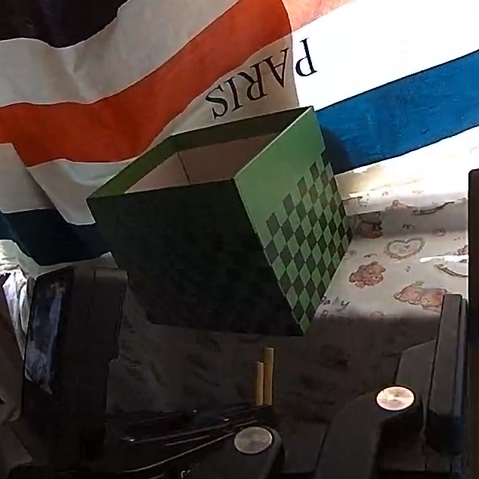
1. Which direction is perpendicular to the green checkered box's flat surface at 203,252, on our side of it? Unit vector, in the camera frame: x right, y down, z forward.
x=-0.48, y=0.57, z=-0.67
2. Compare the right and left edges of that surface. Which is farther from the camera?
left
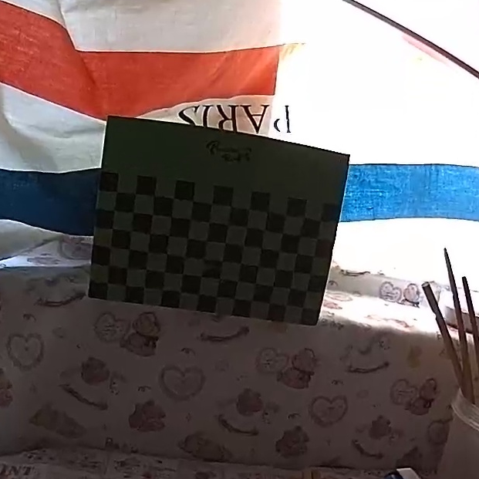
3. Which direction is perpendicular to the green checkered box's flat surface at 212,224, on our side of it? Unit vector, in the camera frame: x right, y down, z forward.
x=0.13, y=0.18, z=-0.98
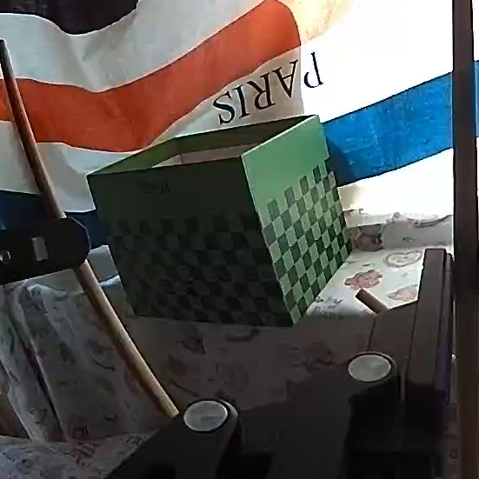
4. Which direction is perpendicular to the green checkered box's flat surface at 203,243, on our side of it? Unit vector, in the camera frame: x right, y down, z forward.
x=-0.51, y=0.42, z=-0.75
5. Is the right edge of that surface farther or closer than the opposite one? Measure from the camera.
closer
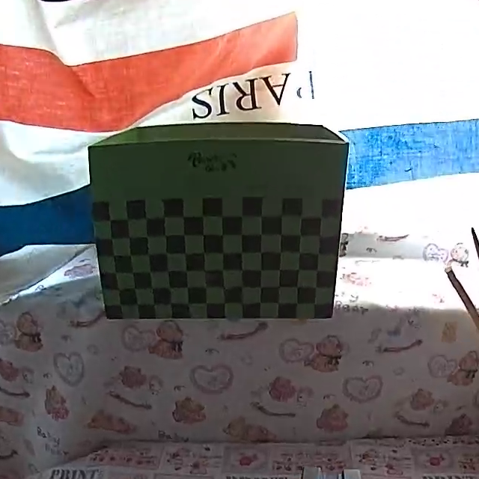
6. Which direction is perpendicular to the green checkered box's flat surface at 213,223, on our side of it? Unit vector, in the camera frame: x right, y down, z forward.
x=-0.05, y=0.34, z=-0.94
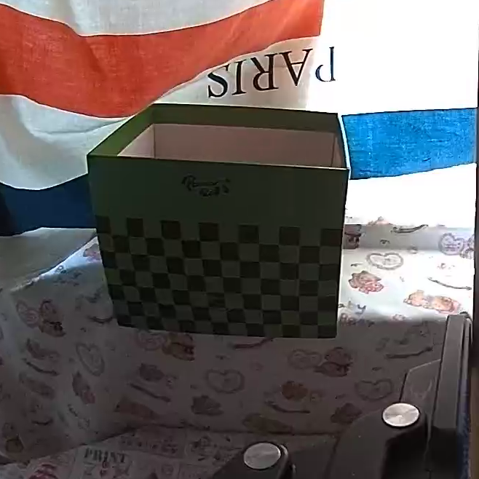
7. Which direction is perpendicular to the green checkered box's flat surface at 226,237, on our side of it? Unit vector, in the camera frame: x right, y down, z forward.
x=-0.14, y=0.51, z=-0.85
